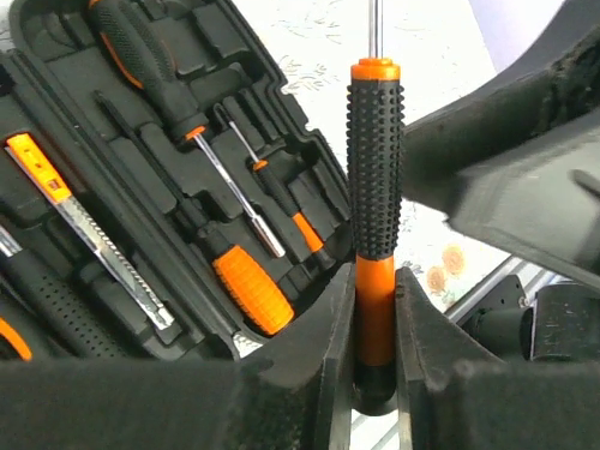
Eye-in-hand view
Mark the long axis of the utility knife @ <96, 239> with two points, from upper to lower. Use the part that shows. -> <10, 138> and <170, 327>
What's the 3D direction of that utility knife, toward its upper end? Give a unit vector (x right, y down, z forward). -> x=-0.55, y=-0.81, z=-0.19
